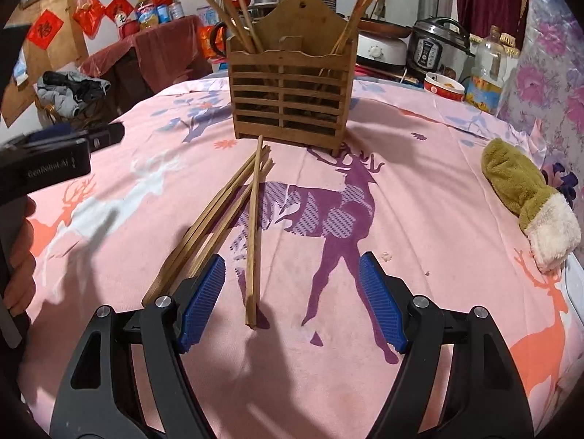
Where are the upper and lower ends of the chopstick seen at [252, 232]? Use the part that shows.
[259, 135] and [251, 328]
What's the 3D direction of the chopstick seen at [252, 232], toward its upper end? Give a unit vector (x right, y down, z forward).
[-0.07, -0.78, 0.62]
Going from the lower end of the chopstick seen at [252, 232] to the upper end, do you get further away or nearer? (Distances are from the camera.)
Further away
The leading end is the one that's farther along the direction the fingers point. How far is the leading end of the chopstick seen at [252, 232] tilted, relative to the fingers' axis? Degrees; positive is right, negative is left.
-5
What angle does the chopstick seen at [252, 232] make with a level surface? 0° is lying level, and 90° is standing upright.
2°
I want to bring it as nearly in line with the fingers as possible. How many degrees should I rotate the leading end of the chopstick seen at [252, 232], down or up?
Turn it down by 31°
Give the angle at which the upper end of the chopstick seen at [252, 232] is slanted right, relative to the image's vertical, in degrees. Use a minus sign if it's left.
2
